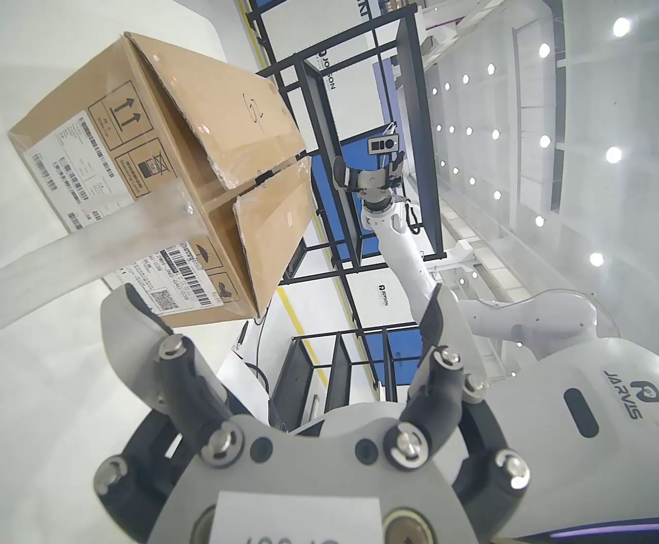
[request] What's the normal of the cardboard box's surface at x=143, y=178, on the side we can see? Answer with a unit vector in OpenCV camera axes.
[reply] [-0.10, 0.51, -0.86]
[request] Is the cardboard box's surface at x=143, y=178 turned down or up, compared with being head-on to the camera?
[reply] down
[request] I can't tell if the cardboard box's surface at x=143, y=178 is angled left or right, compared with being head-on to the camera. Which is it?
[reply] left
